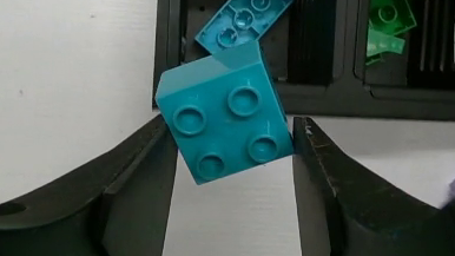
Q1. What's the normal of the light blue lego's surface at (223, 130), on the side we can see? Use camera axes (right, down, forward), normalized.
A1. [-0.02, 0.41, -0.91]

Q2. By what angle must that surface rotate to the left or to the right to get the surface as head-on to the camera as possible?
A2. turn it to the right by 2°

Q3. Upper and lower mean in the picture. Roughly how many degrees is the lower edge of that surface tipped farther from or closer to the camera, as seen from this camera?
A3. farther from the camera by 25°

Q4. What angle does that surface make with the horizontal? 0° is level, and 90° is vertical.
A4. 18°

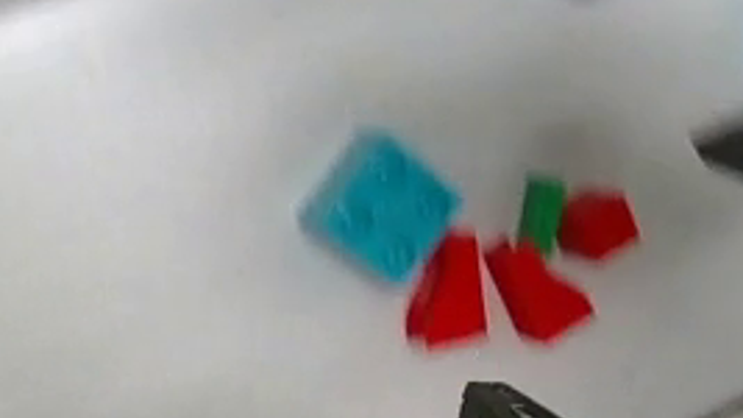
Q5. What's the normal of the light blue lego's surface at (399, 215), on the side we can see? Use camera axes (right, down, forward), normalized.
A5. [0.37, 0.07, -0.92]

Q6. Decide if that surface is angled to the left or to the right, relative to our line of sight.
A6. to the right

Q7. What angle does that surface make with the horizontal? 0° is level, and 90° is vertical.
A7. 1°

